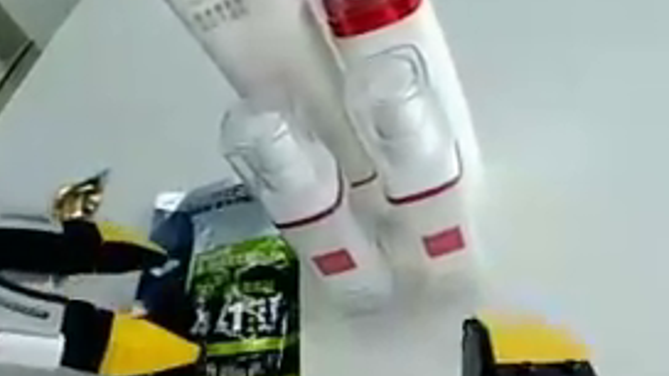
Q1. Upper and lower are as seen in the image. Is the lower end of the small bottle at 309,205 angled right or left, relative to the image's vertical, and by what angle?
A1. 35 degrees right

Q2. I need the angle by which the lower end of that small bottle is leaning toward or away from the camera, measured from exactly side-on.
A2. 40 degrees away from the camera

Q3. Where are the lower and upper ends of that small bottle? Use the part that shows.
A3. 378,305 and 237,105

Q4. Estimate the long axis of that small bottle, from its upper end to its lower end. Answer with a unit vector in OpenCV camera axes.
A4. x=0.44, y=0.66, z=0.61

